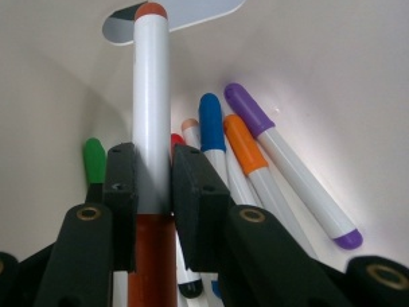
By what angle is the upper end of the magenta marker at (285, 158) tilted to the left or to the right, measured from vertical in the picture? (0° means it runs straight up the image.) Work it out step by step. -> Ends: upper (229, 84); lower (353, 248)
Result: To the left by 37°.
